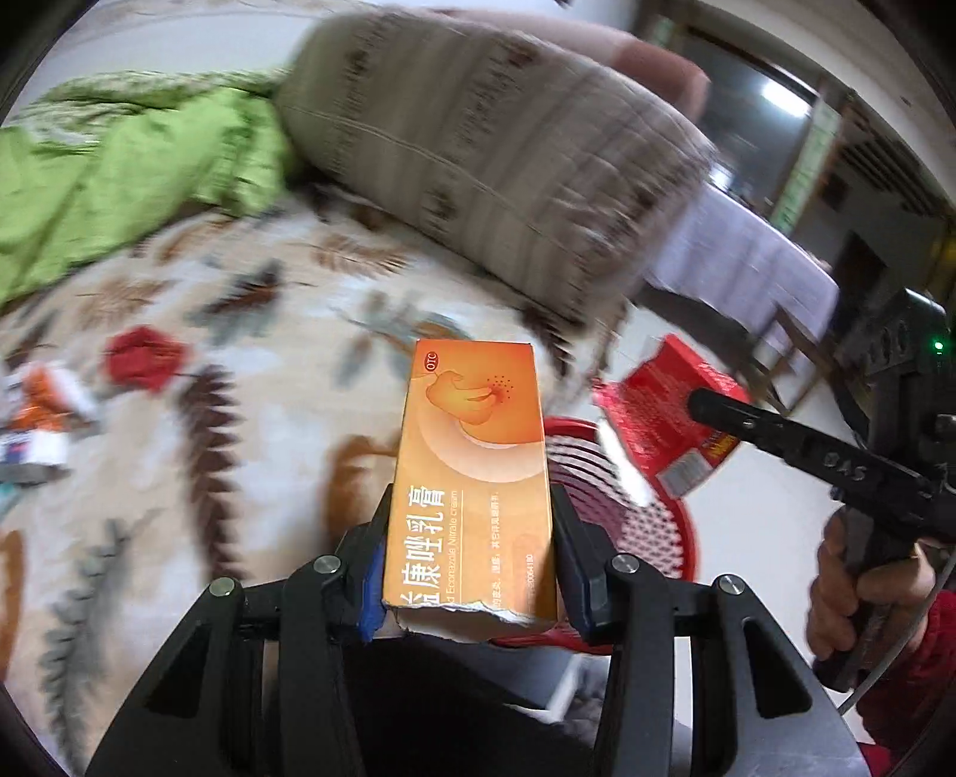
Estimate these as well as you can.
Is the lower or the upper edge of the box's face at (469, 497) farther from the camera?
The upper edge
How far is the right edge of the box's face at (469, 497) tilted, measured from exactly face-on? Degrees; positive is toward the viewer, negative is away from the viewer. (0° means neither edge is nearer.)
-5
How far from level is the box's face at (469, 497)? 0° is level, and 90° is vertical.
11 degrees
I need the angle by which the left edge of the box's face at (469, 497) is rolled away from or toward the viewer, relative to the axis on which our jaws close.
5 degrees toward the viewer
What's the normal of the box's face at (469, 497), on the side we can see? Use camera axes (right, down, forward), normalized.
[0.10, -0.65, -0.75]
